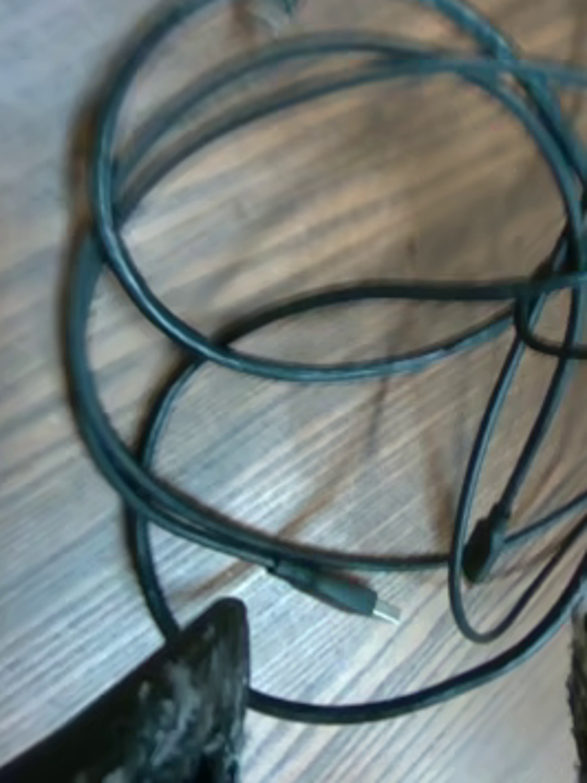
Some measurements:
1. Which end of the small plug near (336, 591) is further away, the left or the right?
Right.
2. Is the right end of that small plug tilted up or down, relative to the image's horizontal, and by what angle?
22° down.
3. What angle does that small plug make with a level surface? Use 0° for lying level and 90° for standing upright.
1°.
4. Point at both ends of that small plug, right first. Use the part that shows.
(401, 617) and (272, 565)
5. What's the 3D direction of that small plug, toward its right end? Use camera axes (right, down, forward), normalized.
x=0.75, y=0.46, z=0.47
